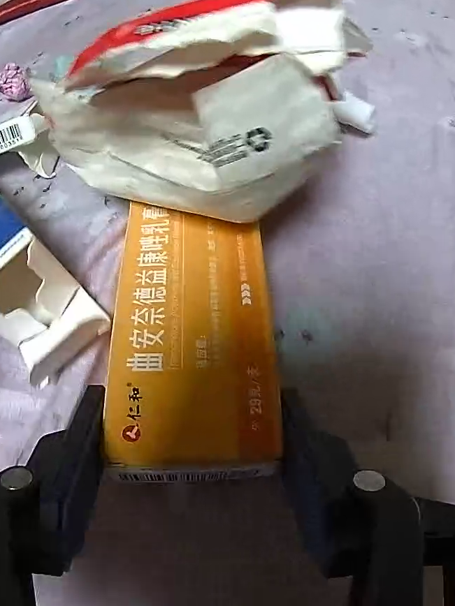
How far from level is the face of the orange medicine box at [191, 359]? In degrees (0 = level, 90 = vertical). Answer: 7 degrees
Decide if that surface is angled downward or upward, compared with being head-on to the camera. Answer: up
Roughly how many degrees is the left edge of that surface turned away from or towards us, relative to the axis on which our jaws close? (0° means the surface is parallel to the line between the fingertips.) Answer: 4 degrees away
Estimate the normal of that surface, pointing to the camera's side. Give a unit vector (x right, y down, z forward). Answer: (0.01, -0.59, -0.81)
